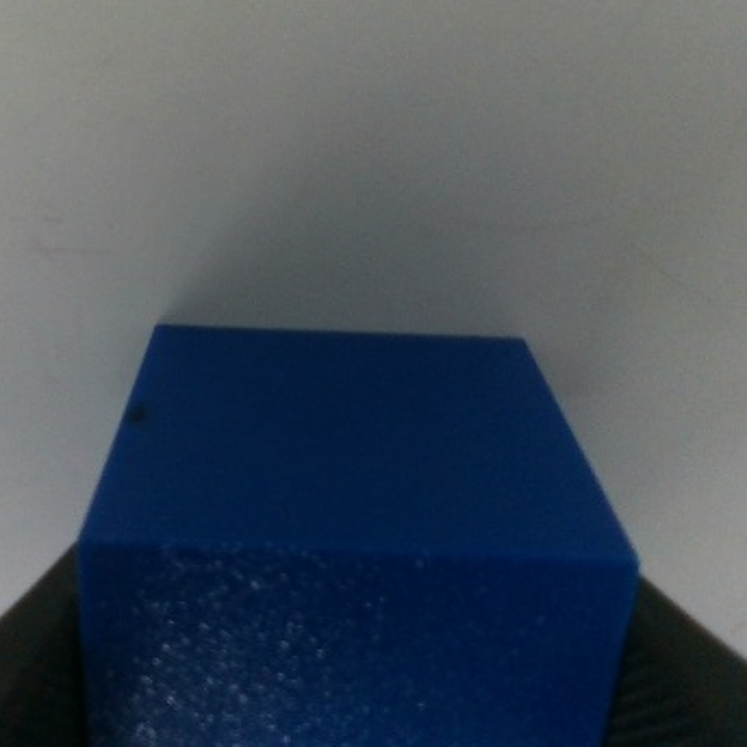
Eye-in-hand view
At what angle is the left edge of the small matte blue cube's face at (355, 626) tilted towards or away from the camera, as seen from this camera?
Towards the camera by 5 deg.
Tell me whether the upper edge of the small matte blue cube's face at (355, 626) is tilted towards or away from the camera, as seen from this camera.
Towards the camera.
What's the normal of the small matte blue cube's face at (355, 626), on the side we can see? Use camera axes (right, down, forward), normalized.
[0.10, 0.40, -0.91]
